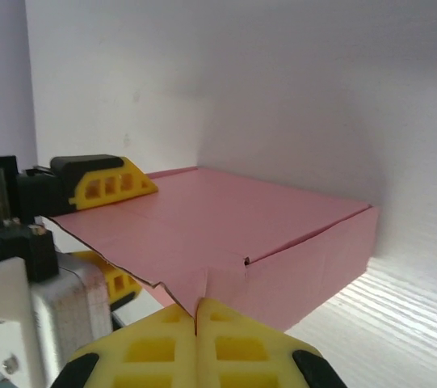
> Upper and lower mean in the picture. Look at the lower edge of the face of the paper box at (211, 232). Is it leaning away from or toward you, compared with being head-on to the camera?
Toward
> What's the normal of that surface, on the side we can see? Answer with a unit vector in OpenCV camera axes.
(0.04, -0.97, -0.25)
